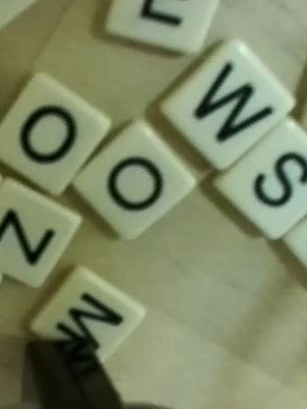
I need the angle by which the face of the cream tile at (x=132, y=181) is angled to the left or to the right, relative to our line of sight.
11° right
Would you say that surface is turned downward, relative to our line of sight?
yes
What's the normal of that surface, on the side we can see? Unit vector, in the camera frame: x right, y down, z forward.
[0.21, 0.26, -0.94]
